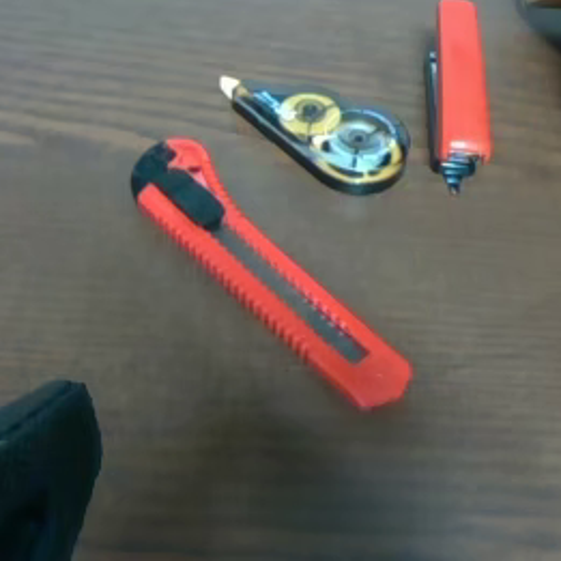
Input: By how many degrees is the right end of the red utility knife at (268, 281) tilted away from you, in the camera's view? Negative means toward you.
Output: -26
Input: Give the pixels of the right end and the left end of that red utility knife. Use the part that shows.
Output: (395, 401) and (139, 158)
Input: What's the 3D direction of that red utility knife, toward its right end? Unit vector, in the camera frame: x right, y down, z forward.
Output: (0.67, 0.63, -0.40)
